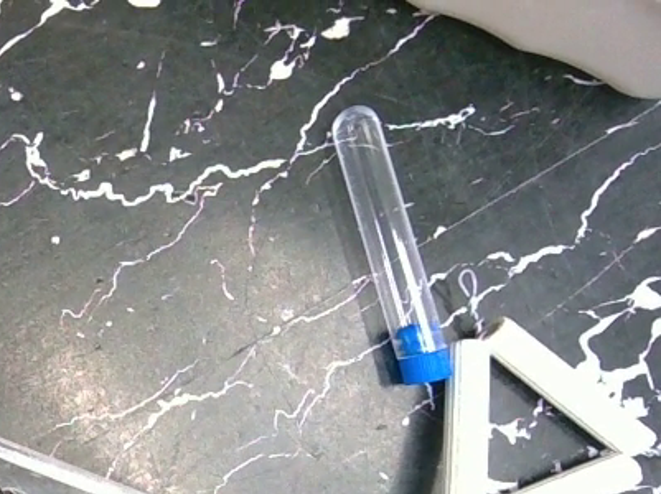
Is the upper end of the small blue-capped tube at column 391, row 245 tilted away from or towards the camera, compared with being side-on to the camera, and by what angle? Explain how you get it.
Ends: upper column 351, row 107; lower column 430, row 382
Axis, lower to upper (right, down, forward): [-0.28, -0.95, 0.13]
Result: away from the camera by 6 degrees

